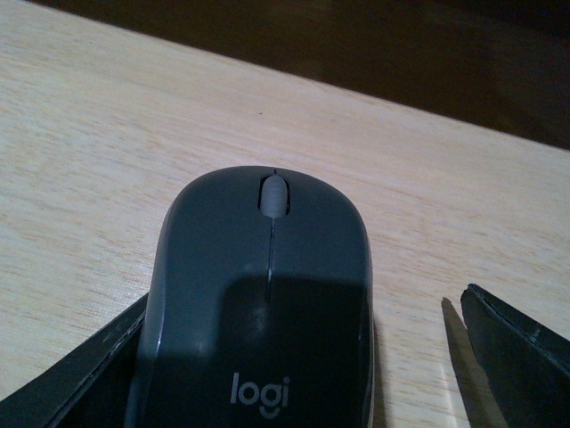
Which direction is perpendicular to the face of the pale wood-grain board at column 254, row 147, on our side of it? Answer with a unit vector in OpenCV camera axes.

(0.12, -0.43, -0.89)

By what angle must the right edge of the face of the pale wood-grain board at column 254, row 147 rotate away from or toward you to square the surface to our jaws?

Turn it 6° toward me.

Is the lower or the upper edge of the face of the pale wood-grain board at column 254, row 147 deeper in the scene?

The upper edge.

